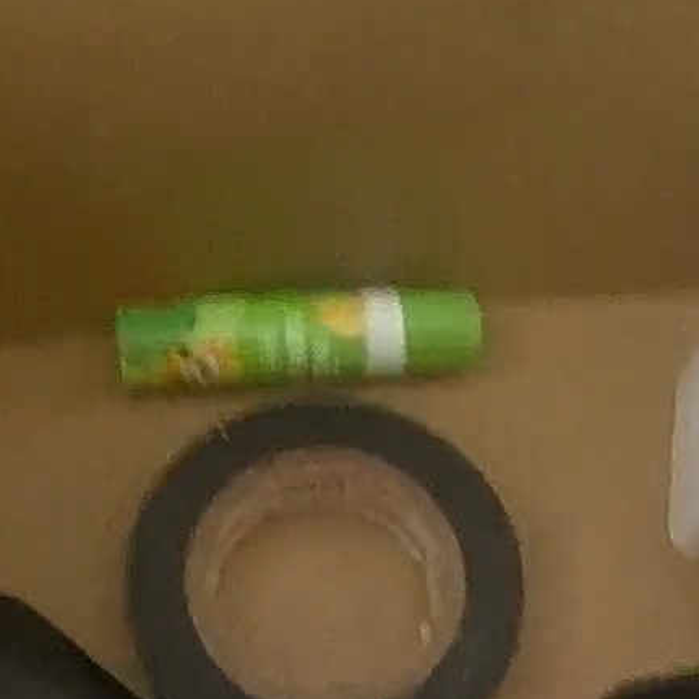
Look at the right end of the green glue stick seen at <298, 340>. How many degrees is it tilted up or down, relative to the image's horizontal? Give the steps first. Ends: right <485, 332>; left <113, 352>
Result: 3° up.
